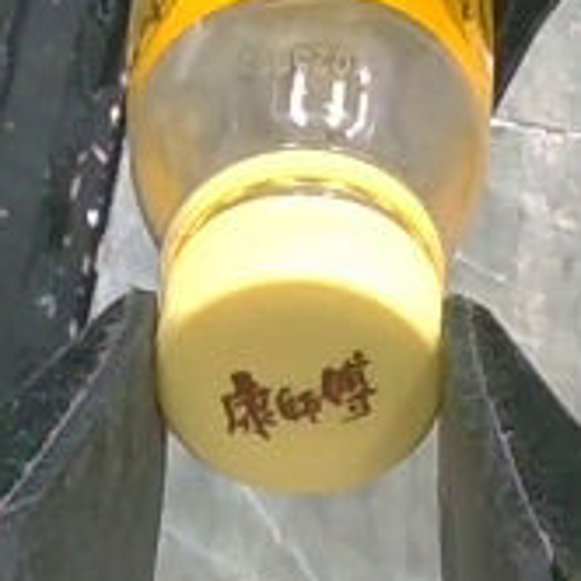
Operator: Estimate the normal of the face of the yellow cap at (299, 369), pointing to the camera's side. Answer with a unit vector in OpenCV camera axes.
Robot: [0.00, 0.53, -0.85]
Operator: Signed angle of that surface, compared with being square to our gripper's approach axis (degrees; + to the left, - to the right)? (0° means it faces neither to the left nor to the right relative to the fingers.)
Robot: -3
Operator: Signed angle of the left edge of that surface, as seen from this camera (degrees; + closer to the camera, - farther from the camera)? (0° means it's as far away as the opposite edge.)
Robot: 1
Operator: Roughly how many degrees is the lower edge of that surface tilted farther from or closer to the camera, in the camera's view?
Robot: 35 deg farther
